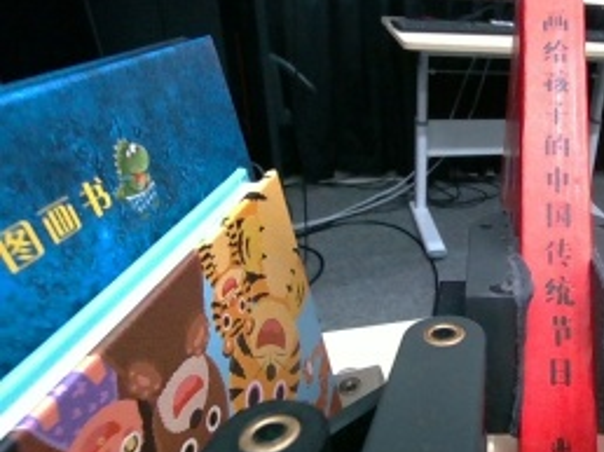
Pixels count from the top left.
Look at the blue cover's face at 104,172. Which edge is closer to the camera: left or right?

the left edge

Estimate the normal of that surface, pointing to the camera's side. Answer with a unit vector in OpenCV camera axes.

(0.93, -0.07, -0.36)

